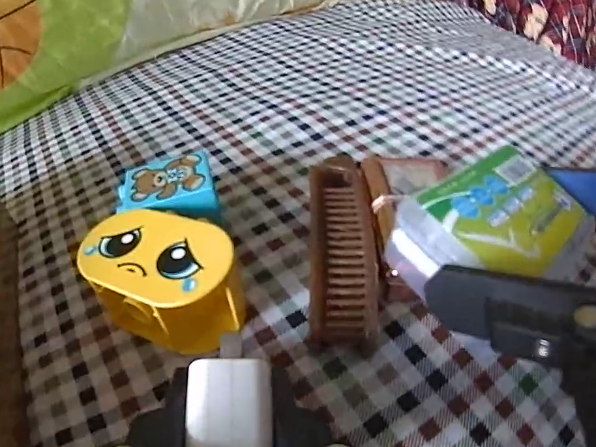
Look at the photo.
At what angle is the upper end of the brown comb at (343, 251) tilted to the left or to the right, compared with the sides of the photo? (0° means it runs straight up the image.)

2° left

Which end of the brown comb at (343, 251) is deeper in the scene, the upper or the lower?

Upper

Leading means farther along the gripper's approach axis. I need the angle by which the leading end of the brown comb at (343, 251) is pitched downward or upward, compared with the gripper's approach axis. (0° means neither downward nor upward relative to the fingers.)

36° up

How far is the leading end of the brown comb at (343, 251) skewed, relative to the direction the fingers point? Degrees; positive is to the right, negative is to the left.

12

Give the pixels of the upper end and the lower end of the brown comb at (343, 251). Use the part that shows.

(337, 154) and (344, 348)

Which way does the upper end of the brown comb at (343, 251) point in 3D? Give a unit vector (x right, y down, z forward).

x=0.05, y=-0.68, z=0.73

